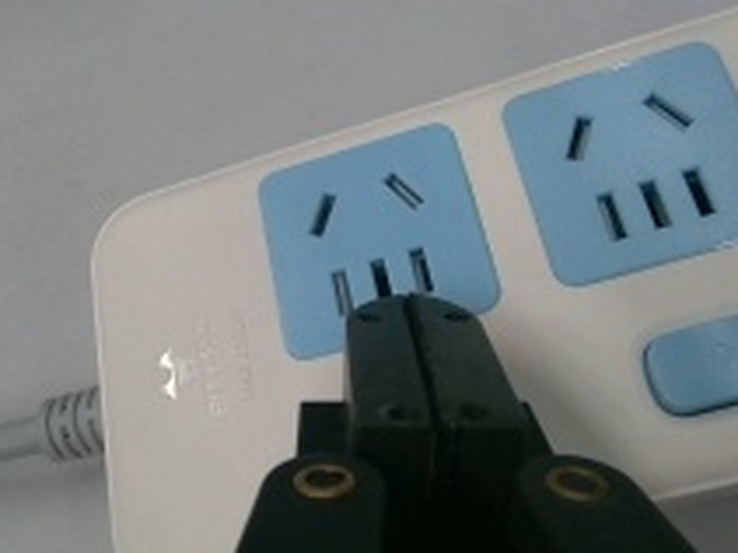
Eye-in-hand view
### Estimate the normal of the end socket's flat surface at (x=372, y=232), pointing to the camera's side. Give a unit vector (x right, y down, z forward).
x=-0.21, y=-0.35, z=-0.91

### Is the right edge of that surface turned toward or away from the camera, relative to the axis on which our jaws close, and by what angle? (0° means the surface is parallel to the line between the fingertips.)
Toward the camera by 16°.

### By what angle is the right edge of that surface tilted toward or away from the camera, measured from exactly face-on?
Toward the camera by 13°.

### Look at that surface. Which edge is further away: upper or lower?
The upper edge.

